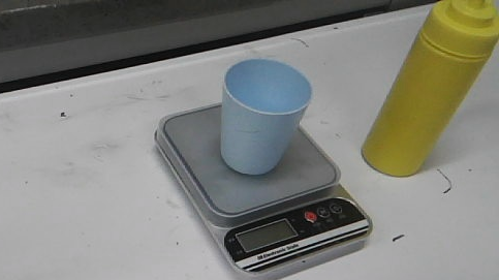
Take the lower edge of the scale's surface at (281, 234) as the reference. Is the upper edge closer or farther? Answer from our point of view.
Farther.
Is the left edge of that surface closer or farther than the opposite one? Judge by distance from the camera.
Closer.
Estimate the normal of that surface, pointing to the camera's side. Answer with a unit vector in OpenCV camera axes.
x=0.24, y=-0.68, z=-0.70
